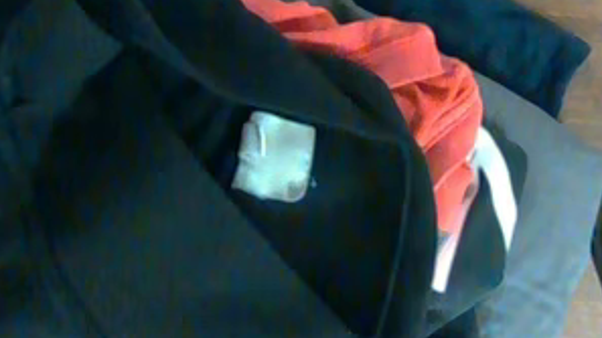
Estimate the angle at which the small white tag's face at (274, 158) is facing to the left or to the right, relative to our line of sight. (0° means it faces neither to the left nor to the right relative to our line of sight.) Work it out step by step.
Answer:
Normal (right, down, forward): (0.19, -0.07, -0.98)
Result: To the right by 9°.
